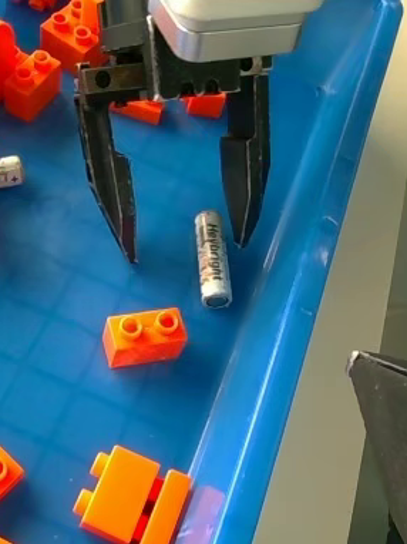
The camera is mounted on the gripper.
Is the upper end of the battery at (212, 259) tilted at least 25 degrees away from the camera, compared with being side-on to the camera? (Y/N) Y
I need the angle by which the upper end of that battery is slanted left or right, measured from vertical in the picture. 7 degrees left
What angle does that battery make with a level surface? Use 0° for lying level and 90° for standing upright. 1 degree
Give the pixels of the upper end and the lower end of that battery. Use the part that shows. (205, 211) and (218, 307)
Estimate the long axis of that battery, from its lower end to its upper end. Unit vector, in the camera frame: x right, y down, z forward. [-0.11, -0.84, 0.53]
